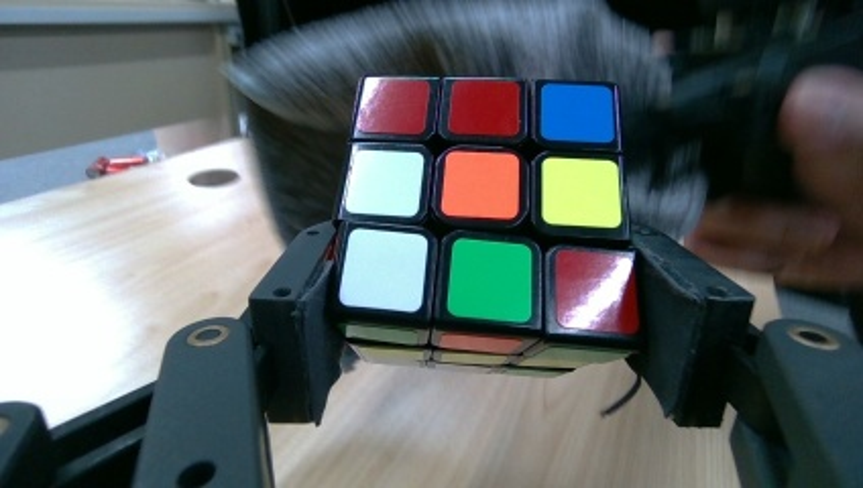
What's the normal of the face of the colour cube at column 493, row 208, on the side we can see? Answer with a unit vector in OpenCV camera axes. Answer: [-0.04, -0.33, -0.94]
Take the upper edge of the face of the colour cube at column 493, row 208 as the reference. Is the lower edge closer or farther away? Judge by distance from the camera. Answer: closer
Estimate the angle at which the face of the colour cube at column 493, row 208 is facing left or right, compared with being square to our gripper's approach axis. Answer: 3 degrees left
